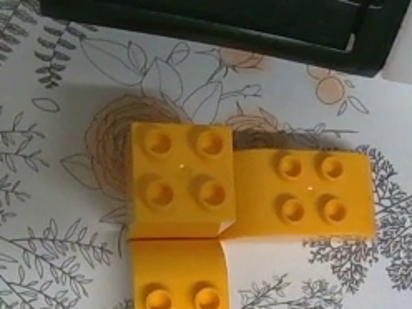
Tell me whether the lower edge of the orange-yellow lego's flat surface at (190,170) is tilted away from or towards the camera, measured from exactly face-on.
Towards the camera.

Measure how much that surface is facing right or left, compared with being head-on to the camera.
Right by 7 deg.

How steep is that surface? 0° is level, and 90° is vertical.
3 deg.

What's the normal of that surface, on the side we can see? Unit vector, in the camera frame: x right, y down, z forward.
x=0.14, y=-0.23, z=-0.96

